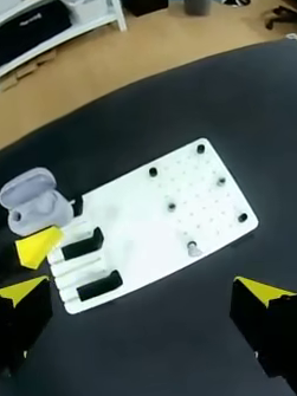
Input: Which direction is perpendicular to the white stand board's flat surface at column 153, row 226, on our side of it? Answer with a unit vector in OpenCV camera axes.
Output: x=-0.14, y=-0.32, z=-0.94
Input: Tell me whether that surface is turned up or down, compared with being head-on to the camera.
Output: Up
